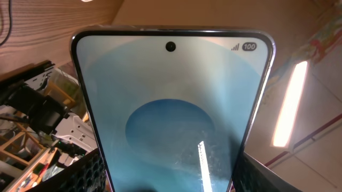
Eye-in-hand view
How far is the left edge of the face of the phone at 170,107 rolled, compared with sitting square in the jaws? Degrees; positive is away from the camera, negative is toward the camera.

3

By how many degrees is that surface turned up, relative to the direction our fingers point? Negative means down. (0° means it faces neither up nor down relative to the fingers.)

-3

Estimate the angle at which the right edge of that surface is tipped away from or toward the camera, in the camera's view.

4 deg toward

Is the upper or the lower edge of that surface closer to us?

upper

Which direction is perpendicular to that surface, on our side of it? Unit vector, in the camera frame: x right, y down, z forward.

[-0.05, 0.49, -0.87]

